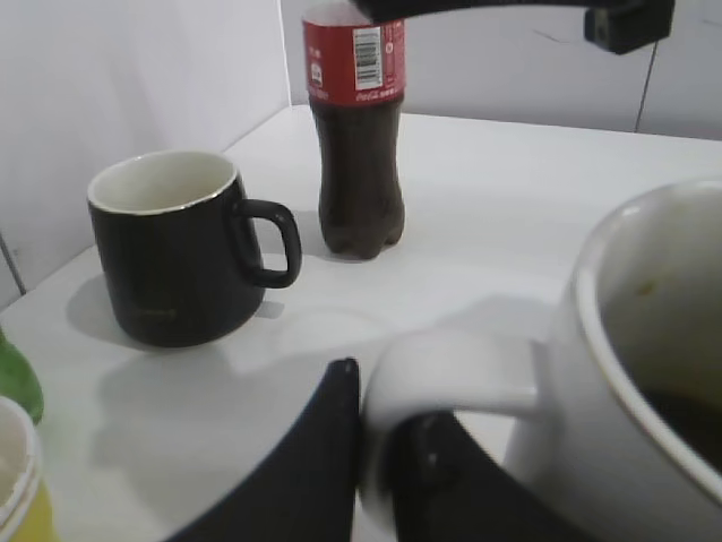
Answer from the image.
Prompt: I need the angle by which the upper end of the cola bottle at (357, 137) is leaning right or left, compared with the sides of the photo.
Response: left by 3°

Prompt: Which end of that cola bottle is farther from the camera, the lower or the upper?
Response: lower

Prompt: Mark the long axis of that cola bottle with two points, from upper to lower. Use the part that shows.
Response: (349, 3) and (363, 259)

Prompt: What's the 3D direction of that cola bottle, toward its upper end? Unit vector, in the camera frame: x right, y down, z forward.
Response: x=-0.05, y=-0.78, z=-0.63

